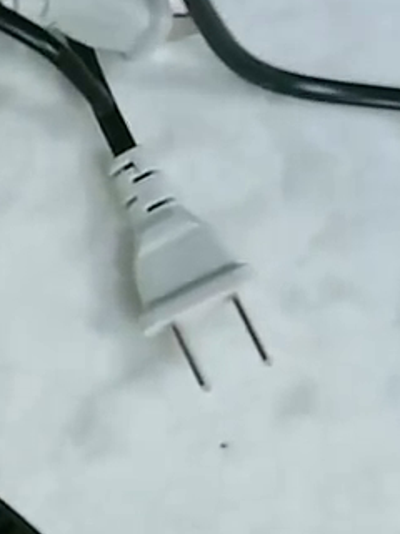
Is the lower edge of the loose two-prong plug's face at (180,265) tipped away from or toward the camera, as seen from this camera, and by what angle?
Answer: Toward the camera by 6 degrees
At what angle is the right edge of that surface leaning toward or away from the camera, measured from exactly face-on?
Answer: Away from the camera by 10 degrees
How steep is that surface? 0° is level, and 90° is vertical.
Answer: 14 degrees
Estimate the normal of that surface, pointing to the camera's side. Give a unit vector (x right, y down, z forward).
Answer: (0.20, -0.09, -0.98)
